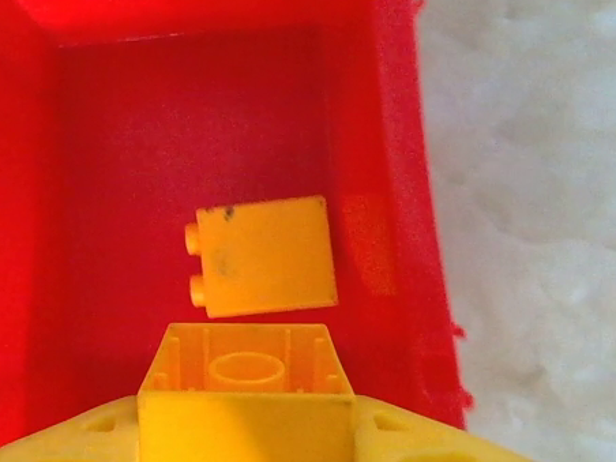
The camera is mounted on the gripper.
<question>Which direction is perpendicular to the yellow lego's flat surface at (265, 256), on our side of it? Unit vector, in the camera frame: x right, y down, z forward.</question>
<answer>(0.05, -0.04, -1.00)</answer>
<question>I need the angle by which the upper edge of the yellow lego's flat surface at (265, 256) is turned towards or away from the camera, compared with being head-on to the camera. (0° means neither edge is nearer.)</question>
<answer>0 degrees</answer>
